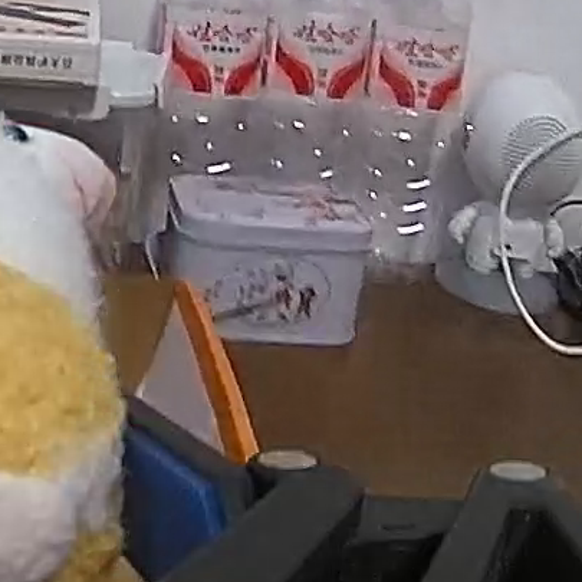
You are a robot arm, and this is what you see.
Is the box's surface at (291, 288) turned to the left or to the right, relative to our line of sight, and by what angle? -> 15 degrees right
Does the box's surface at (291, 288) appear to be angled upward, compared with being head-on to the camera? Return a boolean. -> false
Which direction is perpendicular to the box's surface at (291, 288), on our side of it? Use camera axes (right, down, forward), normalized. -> [0.25, 0.35, -0.90]
